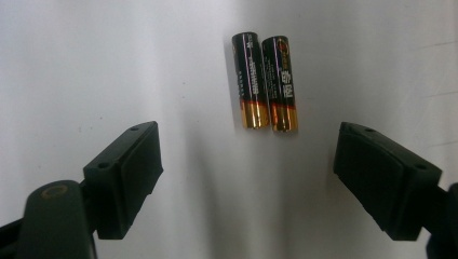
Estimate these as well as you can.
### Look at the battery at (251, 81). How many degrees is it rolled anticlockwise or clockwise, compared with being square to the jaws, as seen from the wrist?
7 deg anticlockwise

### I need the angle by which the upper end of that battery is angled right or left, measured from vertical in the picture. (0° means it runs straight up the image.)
6 deg left

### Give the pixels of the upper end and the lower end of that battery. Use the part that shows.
(245, 32) and (256, 128)

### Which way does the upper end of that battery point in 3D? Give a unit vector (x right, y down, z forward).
x=-0.12, y=-0.99, z=-0.09

